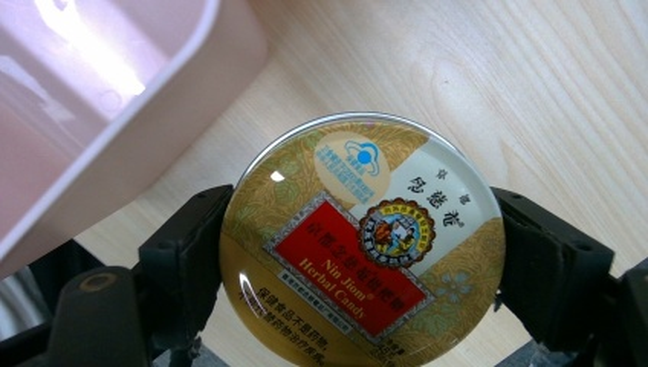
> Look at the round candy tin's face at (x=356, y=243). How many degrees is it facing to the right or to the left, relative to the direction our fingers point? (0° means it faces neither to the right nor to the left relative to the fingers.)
to the left by 2 degrees
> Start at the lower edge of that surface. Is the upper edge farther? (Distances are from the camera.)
no
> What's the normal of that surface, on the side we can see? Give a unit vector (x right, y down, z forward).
(-0.03, 0.21, -0.98)
